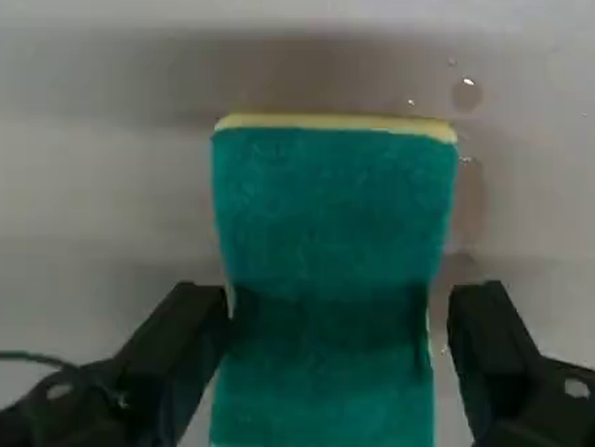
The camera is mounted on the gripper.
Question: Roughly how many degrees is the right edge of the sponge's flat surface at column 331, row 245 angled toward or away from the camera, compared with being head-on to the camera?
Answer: 3° toward

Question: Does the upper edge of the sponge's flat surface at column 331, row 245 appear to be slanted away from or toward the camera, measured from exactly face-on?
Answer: toward

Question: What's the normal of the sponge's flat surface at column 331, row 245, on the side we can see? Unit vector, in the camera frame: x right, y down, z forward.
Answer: x=-0.11, y=0.43, z=-0.90

